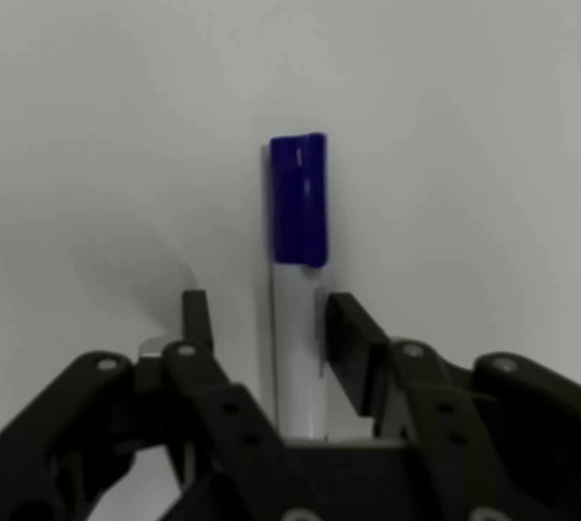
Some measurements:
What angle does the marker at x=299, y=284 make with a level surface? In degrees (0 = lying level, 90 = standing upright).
6 deg.
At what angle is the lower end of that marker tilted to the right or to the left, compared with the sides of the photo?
0 deg.
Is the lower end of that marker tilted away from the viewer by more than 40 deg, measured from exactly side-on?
No.
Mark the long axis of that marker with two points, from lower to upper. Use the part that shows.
x=299, y=438 and x=299, y=134
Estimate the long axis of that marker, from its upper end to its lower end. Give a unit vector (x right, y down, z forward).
x=0.00, y=0.97, z=0.24
